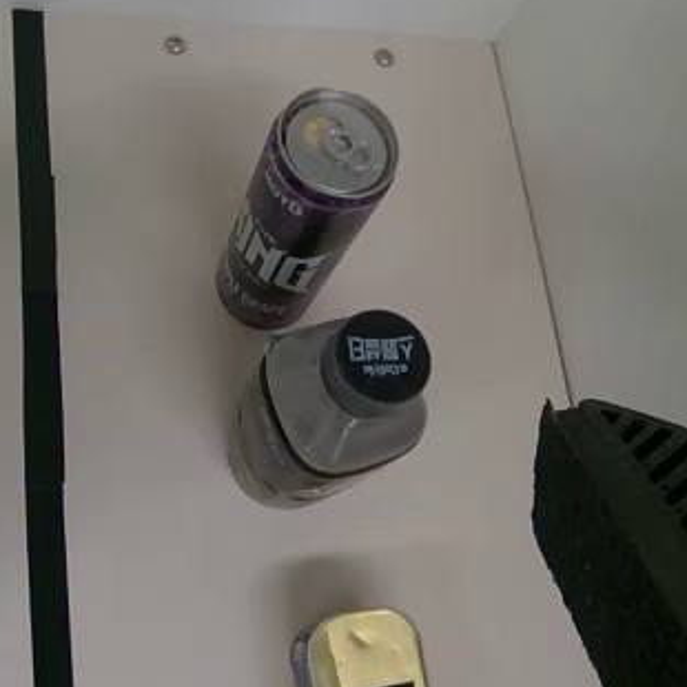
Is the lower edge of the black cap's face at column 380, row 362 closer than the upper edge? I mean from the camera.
yes
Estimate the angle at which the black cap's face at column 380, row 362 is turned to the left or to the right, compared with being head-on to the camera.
20° right
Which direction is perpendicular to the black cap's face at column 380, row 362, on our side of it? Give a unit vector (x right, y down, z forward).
(0.29, -0.36, -0.89)
